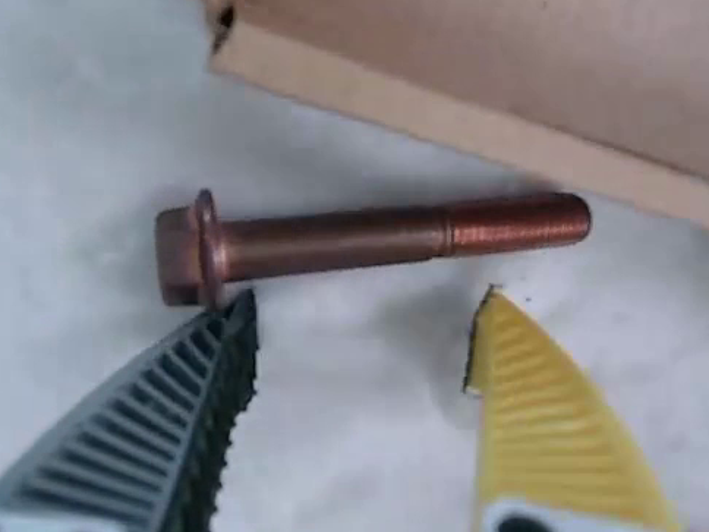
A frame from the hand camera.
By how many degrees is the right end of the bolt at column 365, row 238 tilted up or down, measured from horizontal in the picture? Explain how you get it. Ends: right column 590, row 213; left column 156, row 261
Result: Up by 6°
